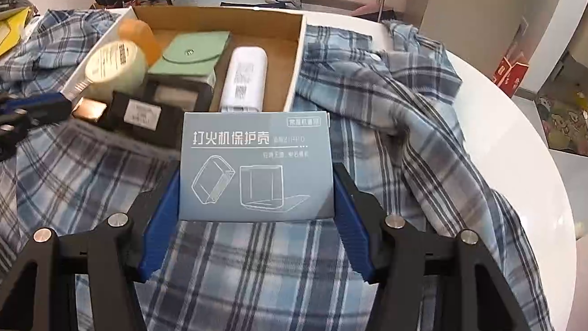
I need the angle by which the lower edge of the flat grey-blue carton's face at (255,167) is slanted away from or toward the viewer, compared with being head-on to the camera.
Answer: toward by 9°
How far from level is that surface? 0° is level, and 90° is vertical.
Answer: 15°
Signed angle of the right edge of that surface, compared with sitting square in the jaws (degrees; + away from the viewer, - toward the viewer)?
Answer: -1
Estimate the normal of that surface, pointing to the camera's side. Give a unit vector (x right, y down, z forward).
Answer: [0.13, -0.17, -0.98]
